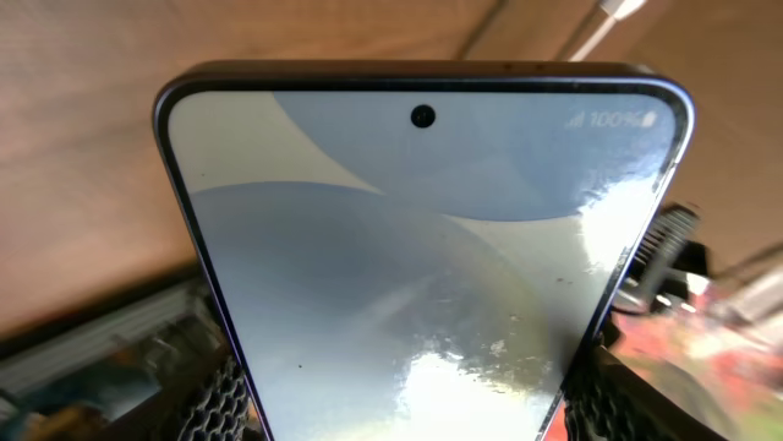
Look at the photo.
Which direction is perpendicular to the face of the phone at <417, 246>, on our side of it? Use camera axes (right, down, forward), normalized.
[0.00, 0.57, -0.82]

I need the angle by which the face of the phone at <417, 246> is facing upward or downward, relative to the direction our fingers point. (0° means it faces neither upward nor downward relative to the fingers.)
down by 9 degrees

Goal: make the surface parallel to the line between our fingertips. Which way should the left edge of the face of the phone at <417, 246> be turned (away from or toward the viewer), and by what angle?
0 degrees

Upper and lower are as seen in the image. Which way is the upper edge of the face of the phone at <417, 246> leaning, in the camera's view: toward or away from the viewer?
toward

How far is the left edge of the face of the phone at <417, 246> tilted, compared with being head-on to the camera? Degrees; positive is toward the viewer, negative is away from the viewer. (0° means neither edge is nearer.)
4

